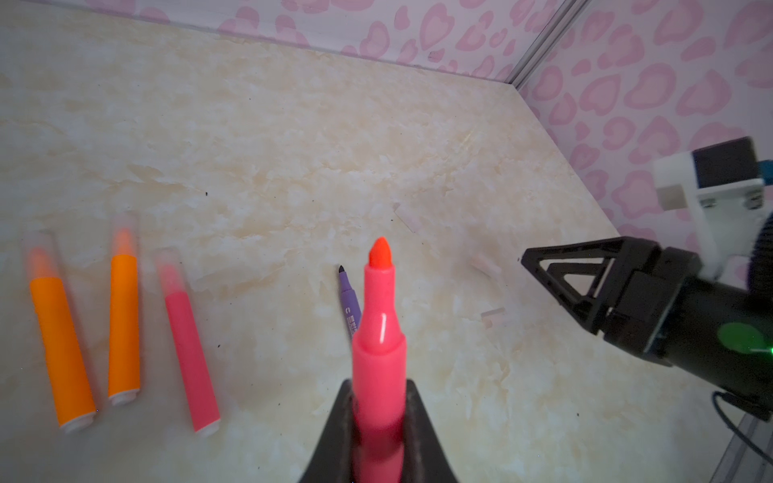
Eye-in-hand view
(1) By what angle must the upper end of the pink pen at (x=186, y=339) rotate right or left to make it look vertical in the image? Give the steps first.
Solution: Ends: upper (x=164, y=248); lower (x=209, y=435)
Result: turn it right by 13 degrees
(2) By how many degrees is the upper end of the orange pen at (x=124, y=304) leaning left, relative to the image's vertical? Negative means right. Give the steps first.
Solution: Ends: upper (x=125, y=213); lower (x=123, y=404)
Result: -1
